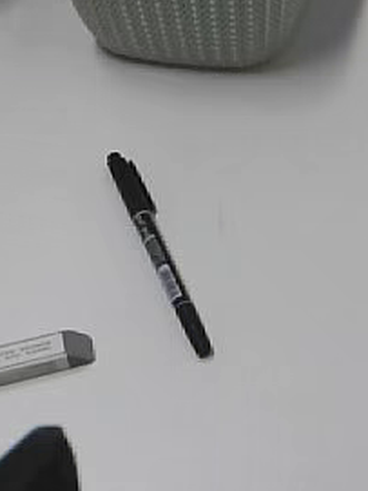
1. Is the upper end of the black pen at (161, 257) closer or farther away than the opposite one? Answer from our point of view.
farther away
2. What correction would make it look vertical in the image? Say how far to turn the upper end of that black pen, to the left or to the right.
turn it 24° right
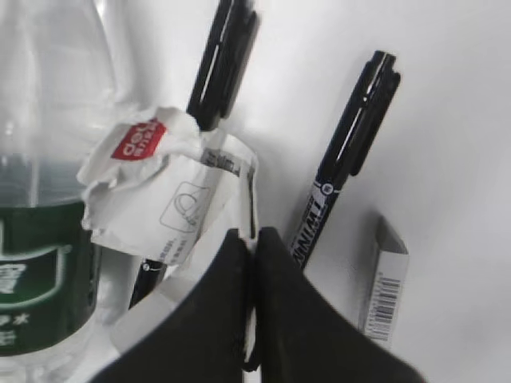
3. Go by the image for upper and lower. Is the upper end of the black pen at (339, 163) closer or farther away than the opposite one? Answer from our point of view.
closer
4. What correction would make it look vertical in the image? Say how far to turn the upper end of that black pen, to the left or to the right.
turn it 26° left
